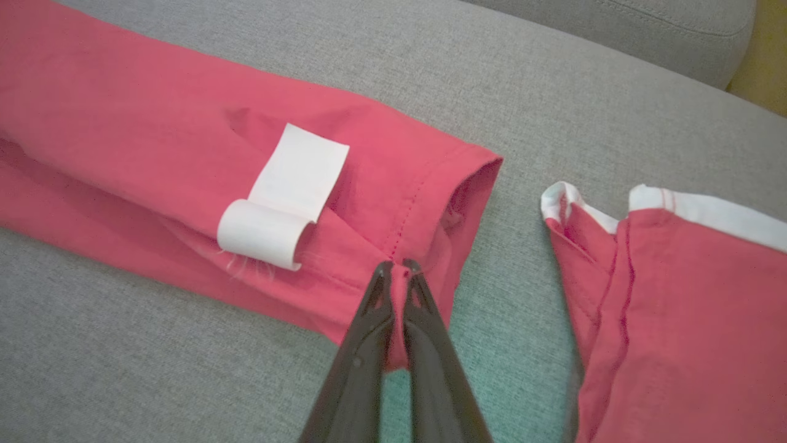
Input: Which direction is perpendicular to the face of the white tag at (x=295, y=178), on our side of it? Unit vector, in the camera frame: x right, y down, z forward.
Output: x=0.07, y=-0.43, z=-0.90
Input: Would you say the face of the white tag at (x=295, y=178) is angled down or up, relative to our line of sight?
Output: Up.
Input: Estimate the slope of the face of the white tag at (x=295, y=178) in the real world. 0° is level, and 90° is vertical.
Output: 4°.
